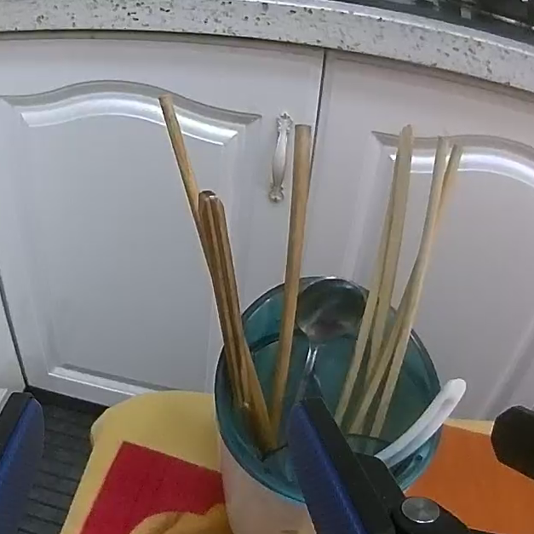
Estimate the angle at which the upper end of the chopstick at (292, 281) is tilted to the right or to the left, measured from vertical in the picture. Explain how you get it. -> Ends: upper (304, 124); lower (272, 437)
Result: Right by 6 deg.
